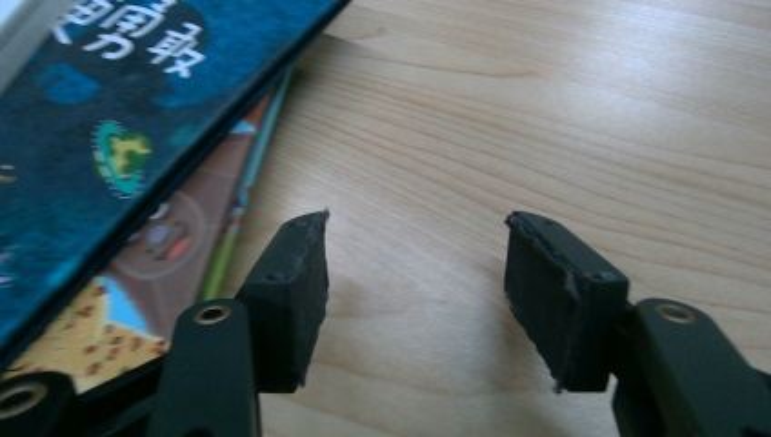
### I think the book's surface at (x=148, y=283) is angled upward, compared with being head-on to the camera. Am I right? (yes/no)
Yes.

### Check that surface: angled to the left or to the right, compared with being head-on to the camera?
Left.

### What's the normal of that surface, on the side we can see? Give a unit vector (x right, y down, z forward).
[-0.08, -0.47, -0.88]

